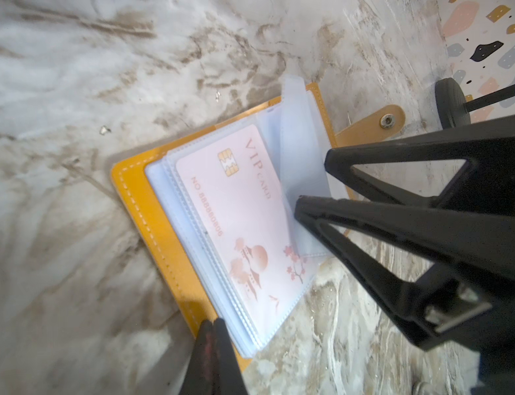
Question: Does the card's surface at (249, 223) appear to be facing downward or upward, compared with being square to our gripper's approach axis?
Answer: up

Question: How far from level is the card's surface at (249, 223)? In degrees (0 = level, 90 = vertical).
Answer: 2 deg

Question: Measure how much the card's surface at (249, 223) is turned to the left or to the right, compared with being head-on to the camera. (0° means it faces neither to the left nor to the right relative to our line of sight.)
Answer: right by 41 deg

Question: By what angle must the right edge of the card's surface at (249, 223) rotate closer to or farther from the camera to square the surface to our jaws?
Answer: turn it closer to the camera by 31 deg

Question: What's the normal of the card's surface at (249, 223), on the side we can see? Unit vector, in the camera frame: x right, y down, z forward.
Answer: (0.68, -0.15, -0.72)

